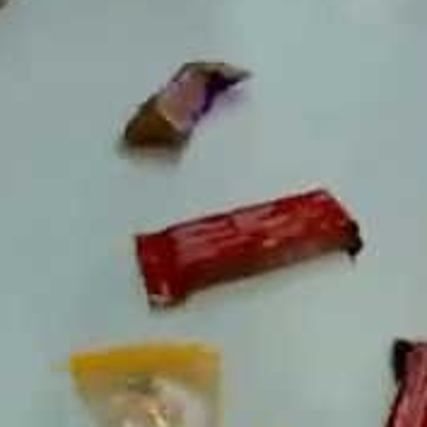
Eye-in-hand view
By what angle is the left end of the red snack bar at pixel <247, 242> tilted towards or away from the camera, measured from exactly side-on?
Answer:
Towards by 7 degrees
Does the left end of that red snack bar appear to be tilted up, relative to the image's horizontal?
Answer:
No
